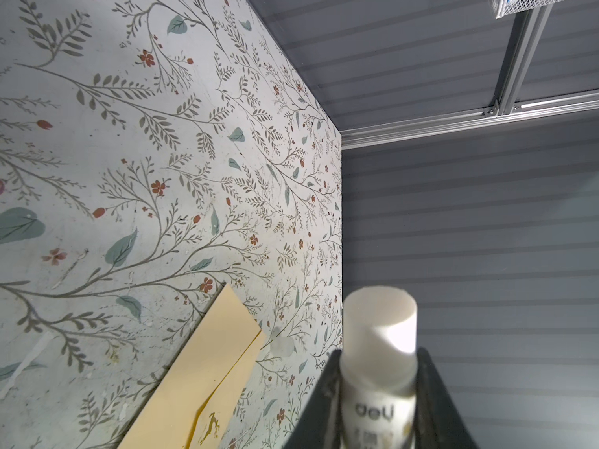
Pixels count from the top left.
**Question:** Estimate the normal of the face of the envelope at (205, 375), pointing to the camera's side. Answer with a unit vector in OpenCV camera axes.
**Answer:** x=0.87, y=-0.08, z=-0.48

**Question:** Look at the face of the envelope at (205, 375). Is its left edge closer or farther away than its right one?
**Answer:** closer

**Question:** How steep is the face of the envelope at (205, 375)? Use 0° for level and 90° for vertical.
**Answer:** 1 deg

